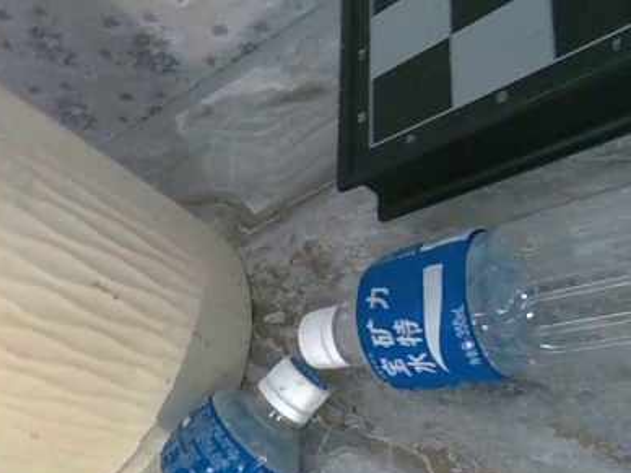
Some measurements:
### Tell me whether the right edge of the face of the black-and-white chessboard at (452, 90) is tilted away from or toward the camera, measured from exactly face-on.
toward

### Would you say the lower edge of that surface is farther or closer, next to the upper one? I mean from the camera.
closer

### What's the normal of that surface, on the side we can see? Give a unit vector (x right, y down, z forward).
x=-0.59, y=-0.38, z=-0.71

